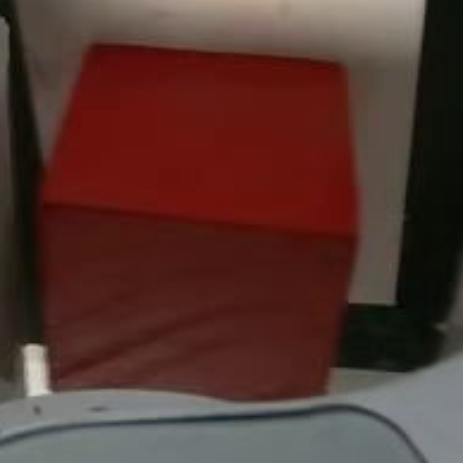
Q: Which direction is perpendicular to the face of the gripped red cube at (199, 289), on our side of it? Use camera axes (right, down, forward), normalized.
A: x=-0.05, y=0.63, z=-0.77
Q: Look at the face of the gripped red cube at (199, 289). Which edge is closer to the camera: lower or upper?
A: upper
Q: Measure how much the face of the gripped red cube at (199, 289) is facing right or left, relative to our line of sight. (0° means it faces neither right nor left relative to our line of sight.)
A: left by 7°
